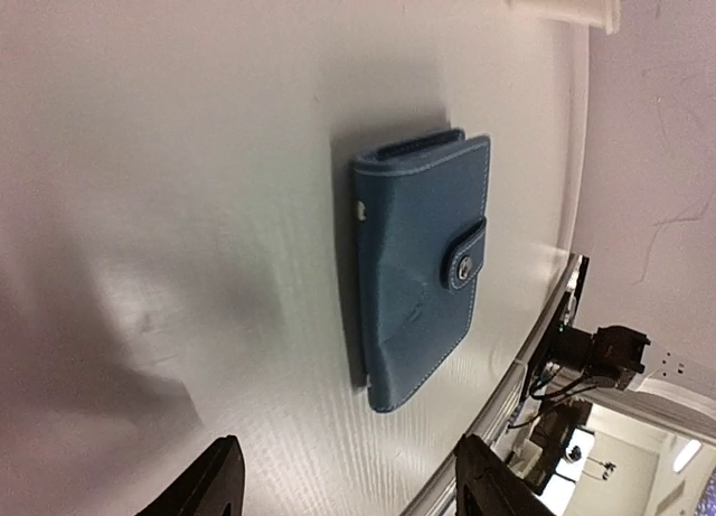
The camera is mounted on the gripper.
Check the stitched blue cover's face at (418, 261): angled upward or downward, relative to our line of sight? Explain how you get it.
Normal (right, down, forward): (0.73, 0.29, -0.62)
Result: down
